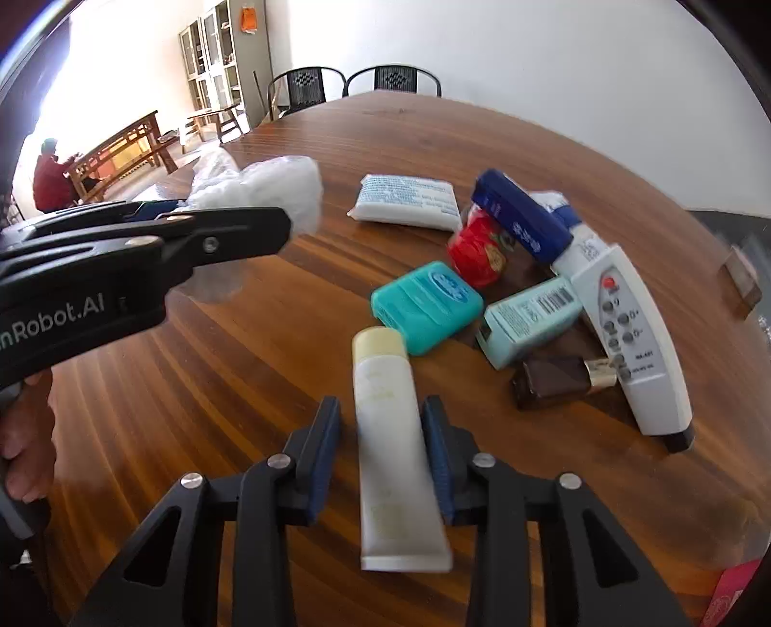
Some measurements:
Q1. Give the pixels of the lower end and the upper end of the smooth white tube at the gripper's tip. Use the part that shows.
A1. x=406, y=579 and x=379, y=326

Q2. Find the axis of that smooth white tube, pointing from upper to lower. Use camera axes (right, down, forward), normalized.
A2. (0.09, 0.69, -0.72)

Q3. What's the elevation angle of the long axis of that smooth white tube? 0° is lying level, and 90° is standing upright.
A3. 8°

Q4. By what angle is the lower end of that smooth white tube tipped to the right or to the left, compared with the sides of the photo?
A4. 6° to the right

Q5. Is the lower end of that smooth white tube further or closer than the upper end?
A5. closer

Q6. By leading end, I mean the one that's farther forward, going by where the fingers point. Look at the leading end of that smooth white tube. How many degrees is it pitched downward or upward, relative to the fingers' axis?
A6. 32° upward

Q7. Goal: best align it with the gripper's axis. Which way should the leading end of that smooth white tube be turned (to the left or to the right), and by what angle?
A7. turn it 5° to the right

